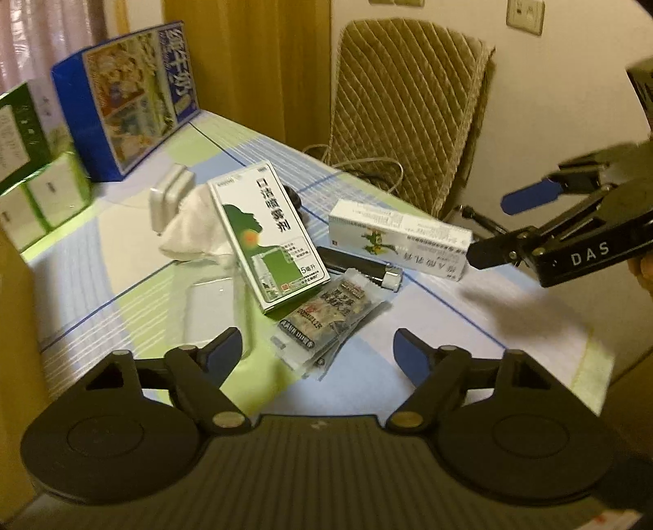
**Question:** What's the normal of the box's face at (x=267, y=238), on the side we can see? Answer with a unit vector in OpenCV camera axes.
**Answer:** (0.20, -0.27, -0.94)

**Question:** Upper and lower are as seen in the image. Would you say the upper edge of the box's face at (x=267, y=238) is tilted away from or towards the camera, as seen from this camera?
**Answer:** away

